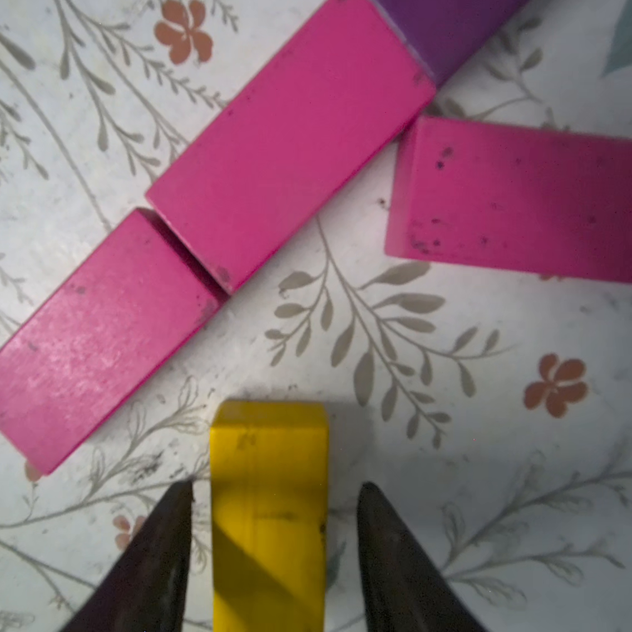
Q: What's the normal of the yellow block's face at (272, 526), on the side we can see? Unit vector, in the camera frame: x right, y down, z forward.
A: [0.09, 0.17, -0.98]
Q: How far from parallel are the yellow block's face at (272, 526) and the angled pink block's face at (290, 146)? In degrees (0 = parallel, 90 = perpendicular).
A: 2°
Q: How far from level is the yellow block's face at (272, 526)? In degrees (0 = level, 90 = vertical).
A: 2°
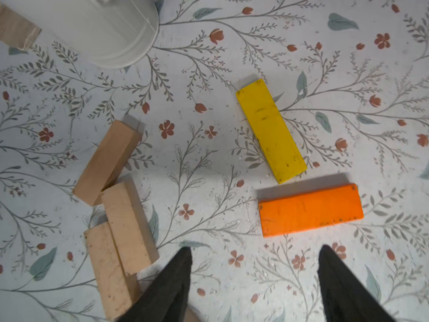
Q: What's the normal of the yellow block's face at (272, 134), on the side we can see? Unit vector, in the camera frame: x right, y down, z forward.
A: [-0.23, -0.03, -0.97]
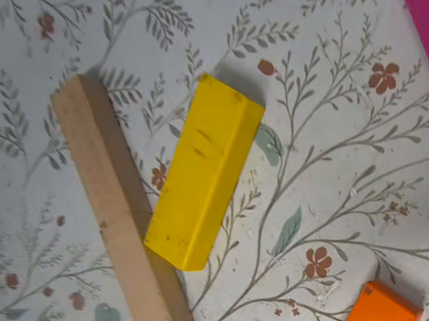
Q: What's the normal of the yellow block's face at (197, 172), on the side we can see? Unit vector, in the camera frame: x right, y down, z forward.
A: [-0.63, -0.17, -0.75]
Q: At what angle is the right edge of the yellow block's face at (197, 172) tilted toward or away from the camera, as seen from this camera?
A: 42° toward
